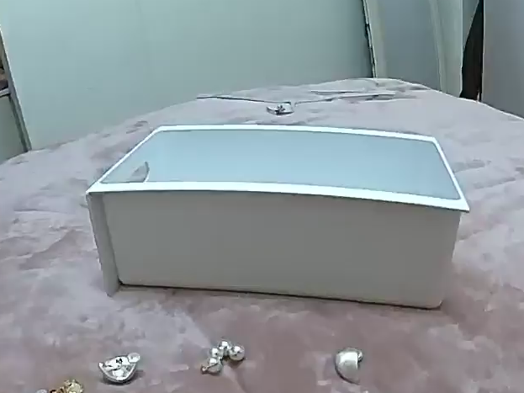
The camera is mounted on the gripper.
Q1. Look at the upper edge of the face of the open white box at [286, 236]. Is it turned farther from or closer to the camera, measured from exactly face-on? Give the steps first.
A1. Normal (right, down, forward): (-0.15, 0.50, -0.85)
Result: Closer to the camera.

